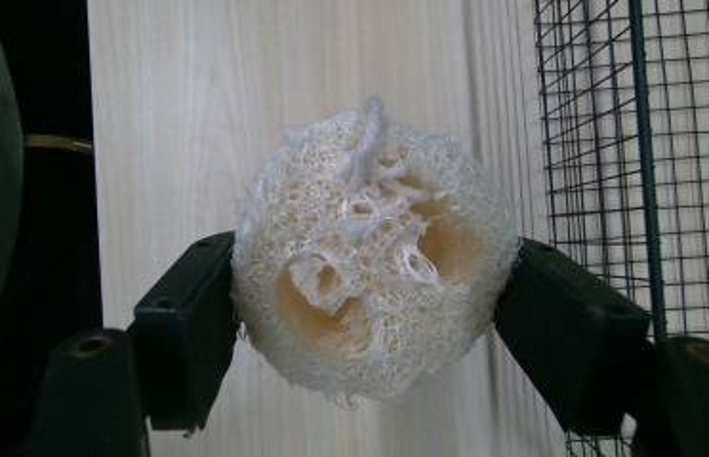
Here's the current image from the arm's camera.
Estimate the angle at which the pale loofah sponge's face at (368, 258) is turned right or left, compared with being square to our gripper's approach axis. 6 deg right
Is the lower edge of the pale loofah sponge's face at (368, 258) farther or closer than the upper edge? Farther
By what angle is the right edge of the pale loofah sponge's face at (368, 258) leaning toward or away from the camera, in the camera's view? 12 deg away from the camera
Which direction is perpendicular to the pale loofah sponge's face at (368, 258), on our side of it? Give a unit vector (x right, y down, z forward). x=0.18, y=0.12, z=-0.98
